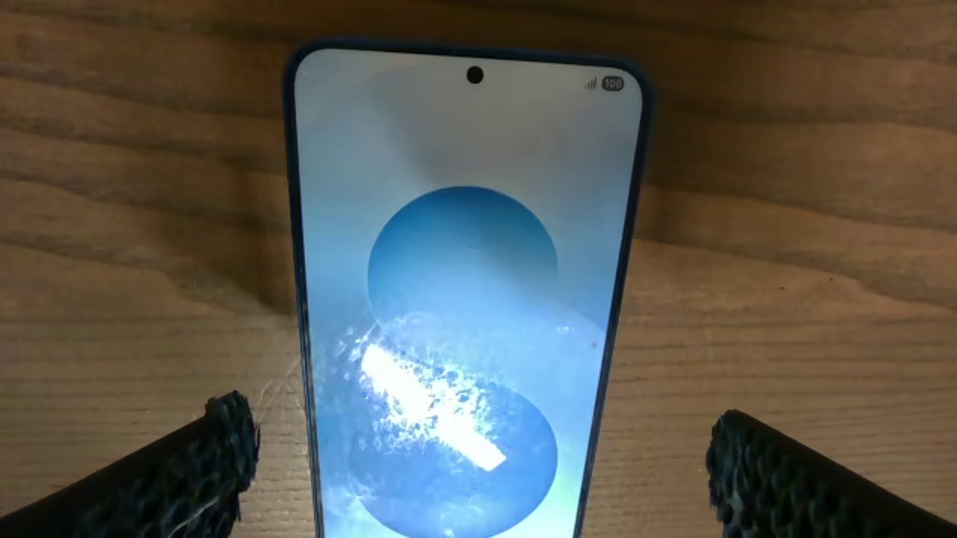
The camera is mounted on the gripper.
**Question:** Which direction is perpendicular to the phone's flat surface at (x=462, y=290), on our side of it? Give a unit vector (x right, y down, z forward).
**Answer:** (0.09, 0.32, -0.94)

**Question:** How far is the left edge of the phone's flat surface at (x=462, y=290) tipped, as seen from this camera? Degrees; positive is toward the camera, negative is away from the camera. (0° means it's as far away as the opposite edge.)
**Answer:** 3

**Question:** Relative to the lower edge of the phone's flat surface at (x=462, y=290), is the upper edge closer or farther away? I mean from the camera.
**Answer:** closer

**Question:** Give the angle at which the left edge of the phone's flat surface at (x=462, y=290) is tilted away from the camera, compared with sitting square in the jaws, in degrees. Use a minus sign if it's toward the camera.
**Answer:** -5

